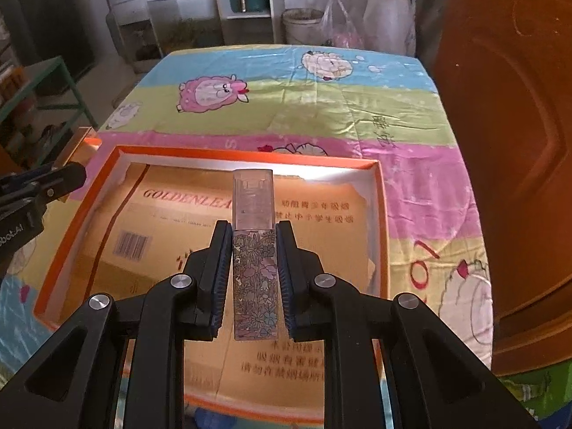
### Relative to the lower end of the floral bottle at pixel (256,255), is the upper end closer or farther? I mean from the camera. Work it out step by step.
Ends: upper (253,169); lower (259,340)
Axis, lower to upper (right, down, forward): (-0.09, -0.91, 0.40)
Result: Farther

